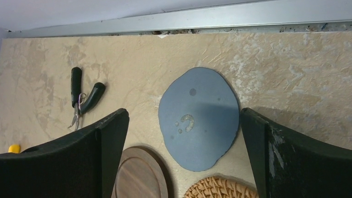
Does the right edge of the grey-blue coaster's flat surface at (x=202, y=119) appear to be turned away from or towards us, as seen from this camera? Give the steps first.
Normal (right, down, forward): x=-0.63, y=-0.06, z=-0.78
Result: Towards.

